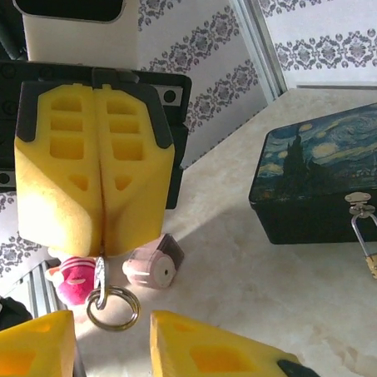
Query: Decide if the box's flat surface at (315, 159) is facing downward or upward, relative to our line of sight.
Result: up
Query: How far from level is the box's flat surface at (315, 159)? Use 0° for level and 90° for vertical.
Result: 1°
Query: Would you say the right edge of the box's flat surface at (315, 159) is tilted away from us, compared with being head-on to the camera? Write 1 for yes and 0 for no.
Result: 0
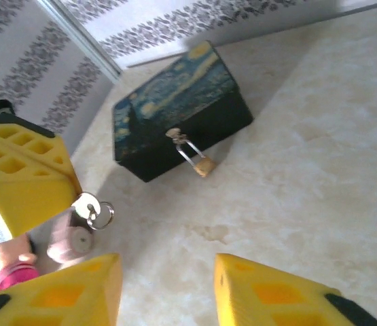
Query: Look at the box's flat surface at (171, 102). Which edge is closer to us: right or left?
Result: right
